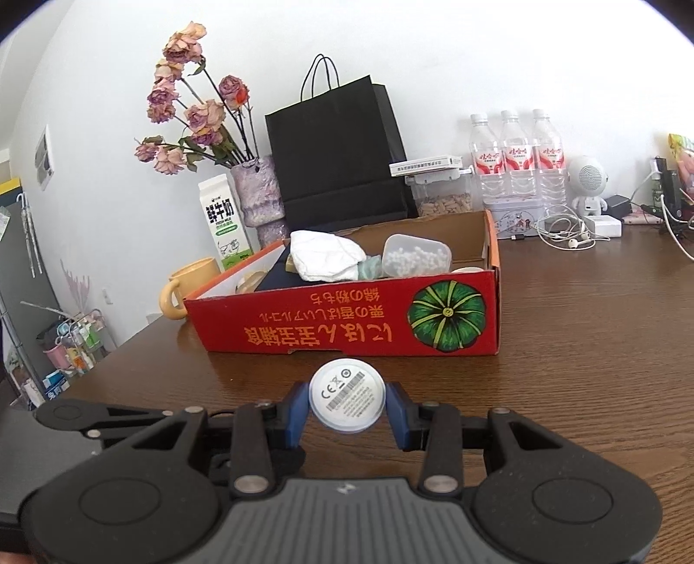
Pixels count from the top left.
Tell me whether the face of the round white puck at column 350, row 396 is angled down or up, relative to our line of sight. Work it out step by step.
Normal (right, down, forward): x=-0.09, y=-0.73, z=-0.68
Result: up

